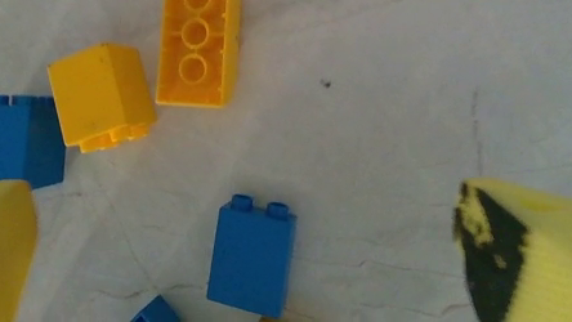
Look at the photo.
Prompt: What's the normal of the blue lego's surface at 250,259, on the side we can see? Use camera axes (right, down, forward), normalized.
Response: x=-0.18, y=0.11, z=-0.98

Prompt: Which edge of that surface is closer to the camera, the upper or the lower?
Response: upper

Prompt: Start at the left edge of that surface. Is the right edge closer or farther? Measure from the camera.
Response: closer

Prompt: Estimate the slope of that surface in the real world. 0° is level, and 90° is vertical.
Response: 1 degree

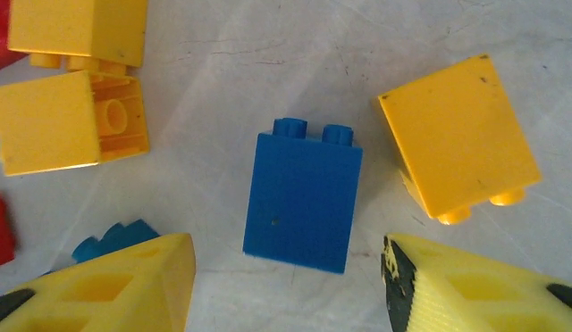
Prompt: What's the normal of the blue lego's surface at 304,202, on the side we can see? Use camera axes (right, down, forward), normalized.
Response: x=-0.14, y=0.14, z=-0.98

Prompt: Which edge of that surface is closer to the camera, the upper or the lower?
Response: upper

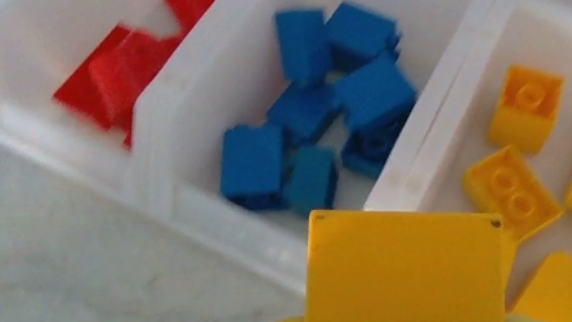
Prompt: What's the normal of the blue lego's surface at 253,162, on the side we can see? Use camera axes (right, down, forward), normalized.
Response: x=-0.19, y=-0.42, z=-0.89

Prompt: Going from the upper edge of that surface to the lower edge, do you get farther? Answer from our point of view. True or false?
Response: false

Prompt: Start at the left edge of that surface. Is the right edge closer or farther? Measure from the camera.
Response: closer

